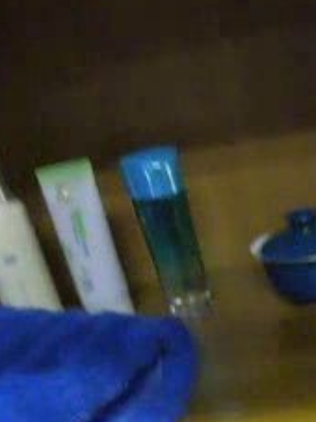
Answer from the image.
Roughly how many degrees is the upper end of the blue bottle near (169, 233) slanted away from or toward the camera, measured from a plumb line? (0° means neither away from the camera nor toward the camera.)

2 deg toward the camera

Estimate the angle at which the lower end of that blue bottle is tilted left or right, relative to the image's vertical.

16 deg right

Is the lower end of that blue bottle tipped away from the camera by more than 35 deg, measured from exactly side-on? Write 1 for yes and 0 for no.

0

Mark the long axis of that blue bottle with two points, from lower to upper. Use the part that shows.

(193, 316) and (146, 149)

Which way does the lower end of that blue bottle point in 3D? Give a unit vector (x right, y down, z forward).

[0.24, 0.93, 0.27]

